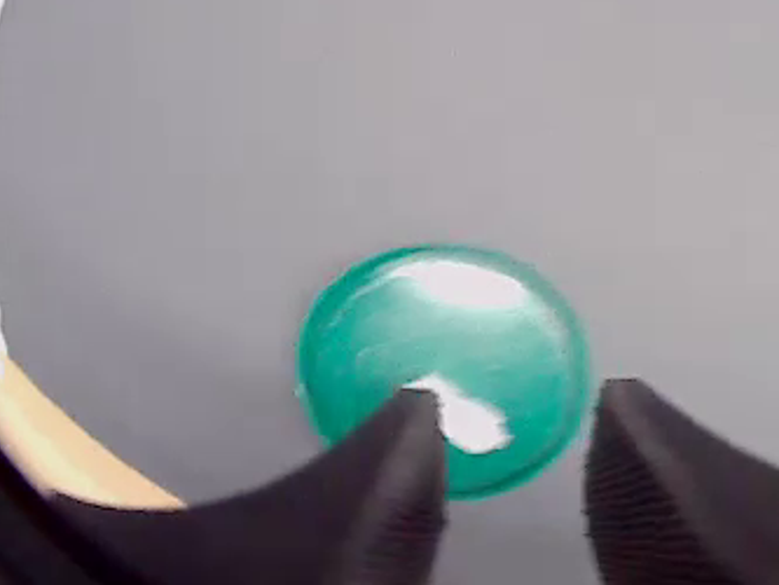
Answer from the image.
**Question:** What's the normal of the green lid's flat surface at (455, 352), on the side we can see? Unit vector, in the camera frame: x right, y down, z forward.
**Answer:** (-0.12, 0.05, -0.99)

